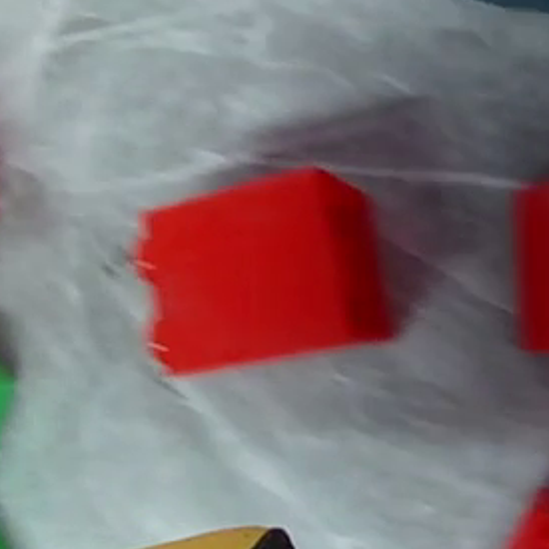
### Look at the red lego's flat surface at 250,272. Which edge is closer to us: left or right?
Right.

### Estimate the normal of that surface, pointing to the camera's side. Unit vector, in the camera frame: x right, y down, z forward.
(-0.39, -0.02, -0.92)

